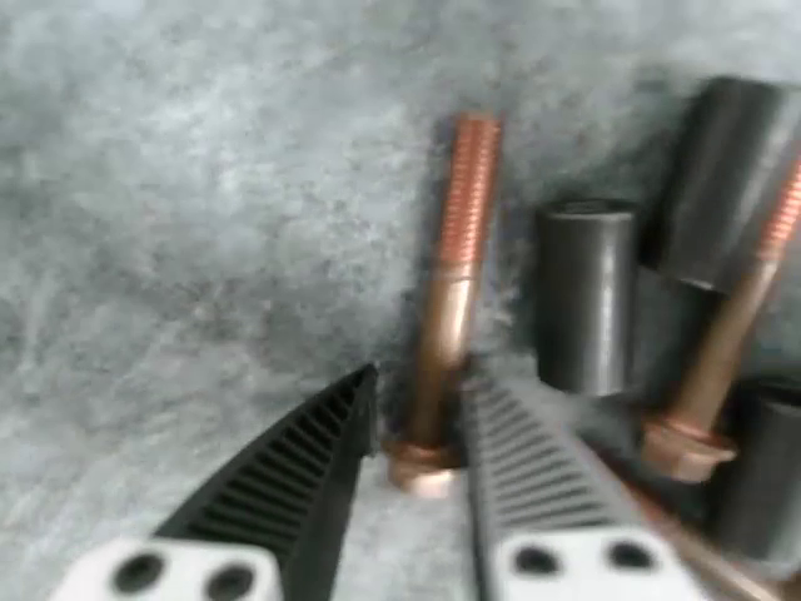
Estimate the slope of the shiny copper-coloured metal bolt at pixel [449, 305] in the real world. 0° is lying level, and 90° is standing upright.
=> 1 deg
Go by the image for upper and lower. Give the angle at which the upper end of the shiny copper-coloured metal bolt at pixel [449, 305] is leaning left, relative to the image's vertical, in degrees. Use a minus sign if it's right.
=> -11
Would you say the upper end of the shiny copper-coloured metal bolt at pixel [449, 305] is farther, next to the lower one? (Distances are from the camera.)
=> nope
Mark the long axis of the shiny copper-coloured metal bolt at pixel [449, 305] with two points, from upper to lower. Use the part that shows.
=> [486, 115] and [413, 493]
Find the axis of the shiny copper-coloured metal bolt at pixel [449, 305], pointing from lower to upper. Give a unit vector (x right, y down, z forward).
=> (0.15, -0.94, -0.31)
